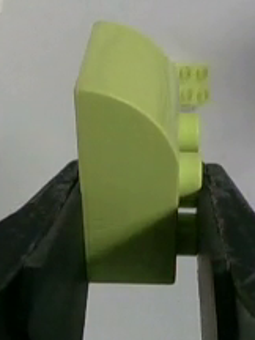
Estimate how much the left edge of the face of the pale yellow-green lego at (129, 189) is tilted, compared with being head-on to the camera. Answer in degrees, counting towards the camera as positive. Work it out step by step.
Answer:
Normal (right, down, forward): x=-0.01, y=0.56, z=-0.83
Result: 0
